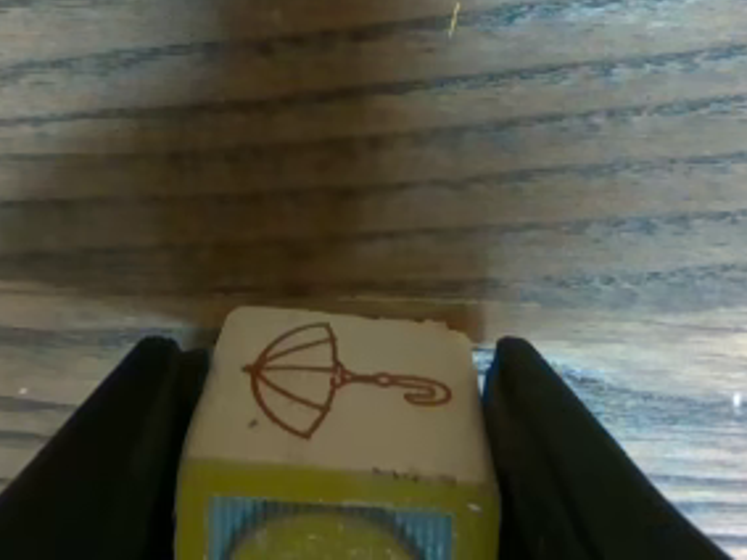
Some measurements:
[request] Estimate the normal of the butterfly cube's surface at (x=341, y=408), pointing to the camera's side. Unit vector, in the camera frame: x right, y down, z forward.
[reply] [0.09, -0.87, -0.49]
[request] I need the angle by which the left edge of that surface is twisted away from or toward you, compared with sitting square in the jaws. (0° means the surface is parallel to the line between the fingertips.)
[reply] 3 deg toward
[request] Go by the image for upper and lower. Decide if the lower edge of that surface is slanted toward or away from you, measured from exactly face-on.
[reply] toward
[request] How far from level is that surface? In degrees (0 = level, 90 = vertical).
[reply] 85 deg
